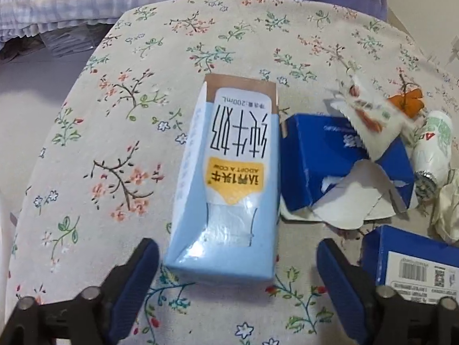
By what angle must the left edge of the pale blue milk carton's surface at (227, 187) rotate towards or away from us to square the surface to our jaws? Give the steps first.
Normal (right, down, forward): x=0.10, y=-0.46, z=-0.88
Line between the fingertips: x=1.00, y=0.01, z=-0.02
Result: turn it away from us by 6 degrees
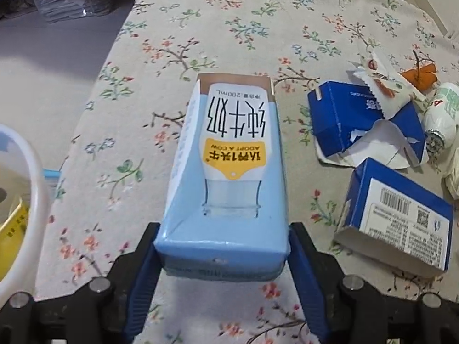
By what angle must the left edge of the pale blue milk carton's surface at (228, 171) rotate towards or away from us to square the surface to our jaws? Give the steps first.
Normal (right, down, forward): x=0.07, y=-0.64, z=-0.76
Line between the fingertips: x=1.00, y=0.01, z=0.03
Result: turn it away from us by 2 degrees
